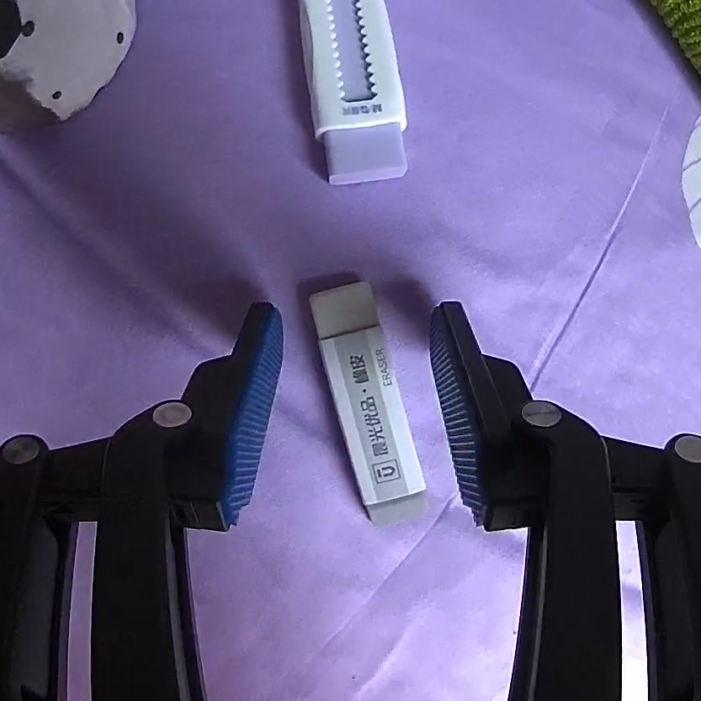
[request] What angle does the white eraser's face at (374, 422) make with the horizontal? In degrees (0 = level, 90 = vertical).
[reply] 1°
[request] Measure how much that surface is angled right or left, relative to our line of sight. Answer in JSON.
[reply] {"direction": "right", "degrees": 4}
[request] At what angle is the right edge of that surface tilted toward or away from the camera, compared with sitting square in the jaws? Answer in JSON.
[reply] {"direction": "away", "degrees": 2}
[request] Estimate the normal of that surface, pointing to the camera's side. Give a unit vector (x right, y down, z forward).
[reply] (0.02, 0.06, -1.00)
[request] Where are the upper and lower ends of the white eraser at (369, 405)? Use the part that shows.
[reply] (337, 288) and (402, 521)
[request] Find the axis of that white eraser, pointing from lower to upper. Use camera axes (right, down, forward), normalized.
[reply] (-0.25, -0.97, -0.05)
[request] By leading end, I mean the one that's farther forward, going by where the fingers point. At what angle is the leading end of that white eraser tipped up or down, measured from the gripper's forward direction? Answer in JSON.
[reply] {"direction": "up", "degrees": 60}
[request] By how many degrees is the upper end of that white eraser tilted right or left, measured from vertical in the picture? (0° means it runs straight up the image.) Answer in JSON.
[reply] {"direction": "left", "degrees": 15}
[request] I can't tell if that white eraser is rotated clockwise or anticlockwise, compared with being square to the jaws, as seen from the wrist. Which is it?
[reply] anticlockwise
